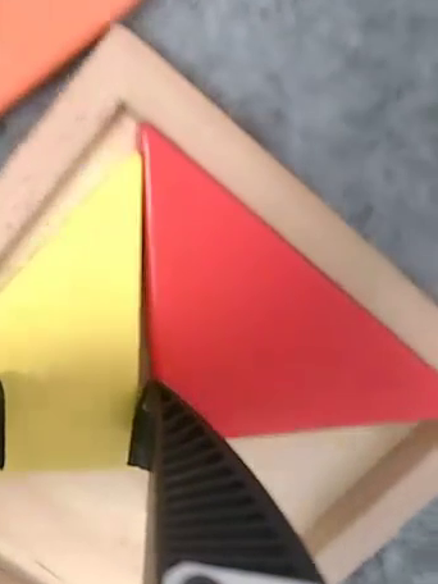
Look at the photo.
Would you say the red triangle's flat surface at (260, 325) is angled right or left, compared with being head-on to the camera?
right

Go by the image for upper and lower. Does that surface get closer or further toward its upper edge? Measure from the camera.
closer

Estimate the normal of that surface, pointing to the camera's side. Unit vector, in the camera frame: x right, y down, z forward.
(0.23, 0.30, -0.93)

